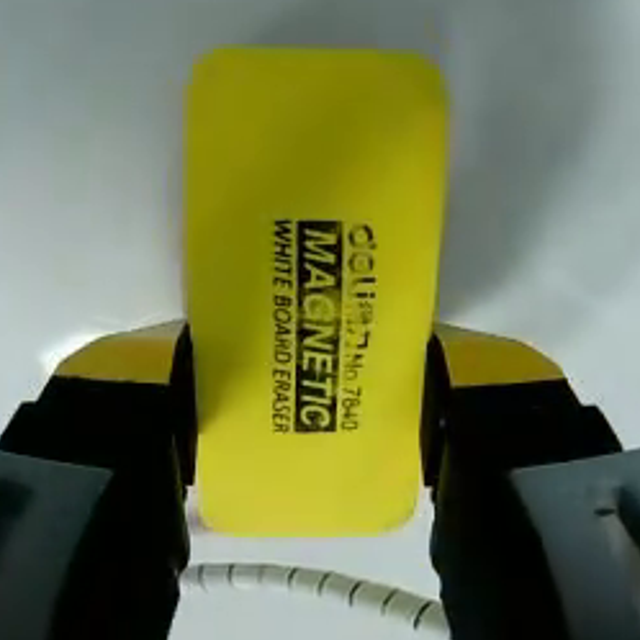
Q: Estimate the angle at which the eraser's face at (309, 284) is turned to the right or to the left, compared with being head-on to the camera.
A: To the right by 2 degrees.
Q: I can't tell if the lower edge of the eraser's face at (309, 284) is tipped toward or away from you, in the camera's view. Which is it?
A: Away from me.
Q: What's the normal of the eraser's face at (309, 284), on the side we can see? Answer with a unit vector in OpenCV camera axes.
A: x=0.05, y=0.37, z=-0.93
